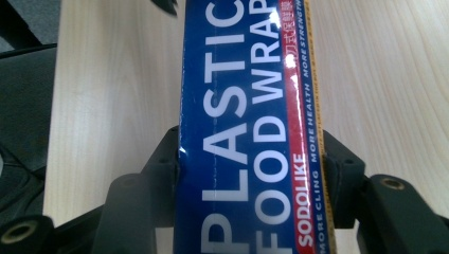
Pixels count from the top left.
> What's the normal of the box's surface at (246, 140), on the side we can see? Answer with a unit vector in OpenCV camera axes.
x=-0.15, y=-0.26, z=-0.95
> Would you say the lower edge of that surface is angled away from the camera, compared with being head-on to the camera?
No
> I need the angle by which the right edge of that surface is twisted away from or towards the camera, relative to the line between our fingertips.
Towards by 9 degrees
